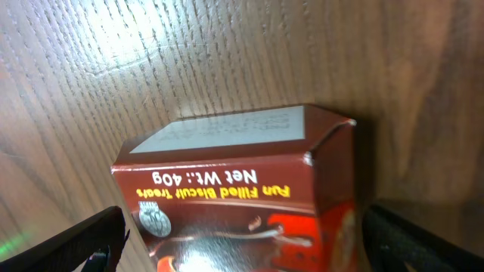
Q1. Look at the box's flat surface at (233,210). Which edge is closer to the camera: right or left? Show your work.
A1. Normal (right, down, forward): [-0.24, 0.37, -0.90]
Result: the right edge

